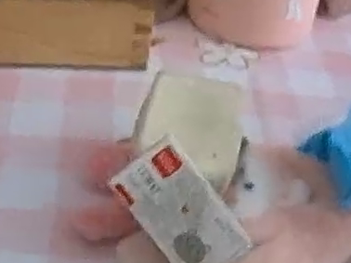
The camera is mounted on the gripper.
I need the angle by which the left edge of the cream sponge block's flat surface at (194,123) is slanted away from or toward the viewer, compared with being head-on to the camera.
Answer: 12 deg toward the viewer
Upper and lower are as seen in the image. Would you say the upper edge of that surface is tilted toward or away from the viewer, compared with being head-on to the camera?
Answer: away from the viewer
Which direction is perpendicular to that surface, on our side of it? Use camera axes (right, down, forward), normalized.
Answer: [0.15, -0.58, -0.80]
